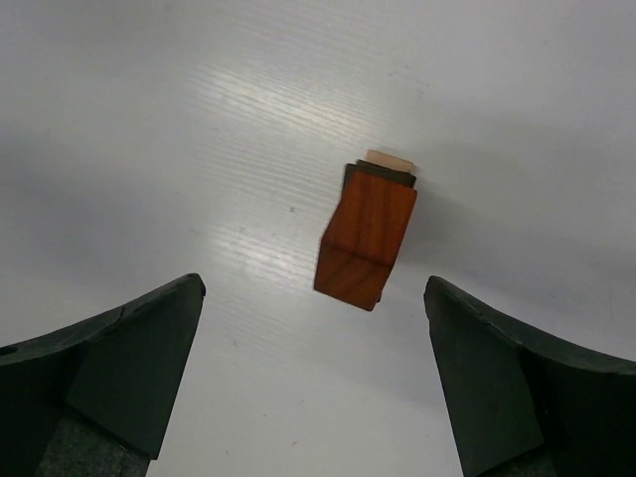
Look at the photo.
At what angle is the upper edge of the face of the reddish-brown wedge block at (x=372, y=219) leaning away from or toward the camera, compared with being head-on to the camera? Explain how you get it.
Normal (right, down, forward): (-0.14, -0.04, -0.99)
Result: away from the camera by 5 degrees
